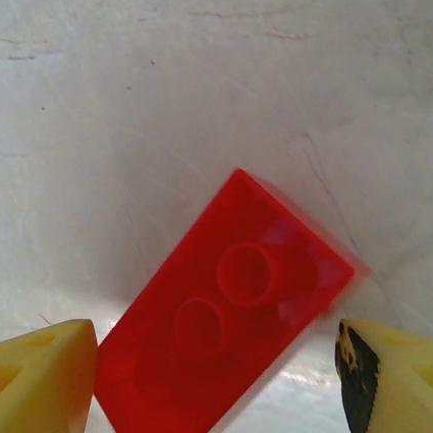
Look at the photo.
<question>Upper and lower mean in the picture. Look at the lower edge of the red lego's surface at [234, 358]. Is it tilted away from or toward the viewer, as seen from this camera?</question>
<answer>away</answer>
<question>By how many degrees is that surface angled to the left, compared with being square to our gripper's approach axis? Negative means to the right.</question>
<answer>20</answer>
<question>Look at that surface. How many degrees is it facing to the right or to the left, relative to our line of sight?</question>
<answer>17 degrees left</answer>
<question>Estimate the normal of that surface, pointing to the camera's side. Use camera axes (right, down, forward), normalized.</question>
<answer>(-0.30, 0.11, -0.95)</answer>
